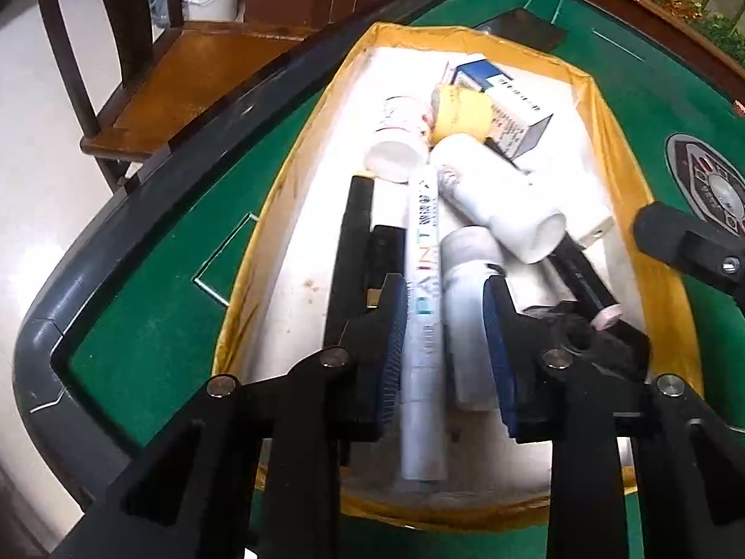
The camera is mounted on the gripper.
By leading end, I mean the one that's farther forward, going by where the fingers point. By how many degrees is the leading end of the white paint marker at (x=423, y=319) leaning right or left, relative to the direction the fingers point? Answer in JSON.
{"direction": "left", "degrees": 1}
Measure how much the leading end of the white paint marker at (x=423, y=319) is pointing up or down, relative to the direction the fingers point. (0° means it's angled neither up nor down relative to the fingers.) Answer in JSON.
{"direction": "up", "degrees": 30}
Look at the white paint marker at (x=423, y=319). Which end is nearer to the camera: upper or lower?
Lower.
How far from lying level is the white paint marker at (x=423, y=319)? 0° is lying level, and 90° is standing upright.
4°.
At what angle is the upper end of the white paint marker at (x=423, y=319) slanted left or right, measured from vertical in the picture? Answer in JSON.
{"direction": "none", "degrees": 0}
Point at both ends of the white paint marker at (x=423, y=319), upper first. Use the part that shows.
(x=425, y=154) and (x=424, y=482)
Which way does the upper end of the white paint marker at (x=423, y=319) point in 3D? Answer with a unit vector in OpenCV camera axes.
(0.09, -0.86, 0.50)
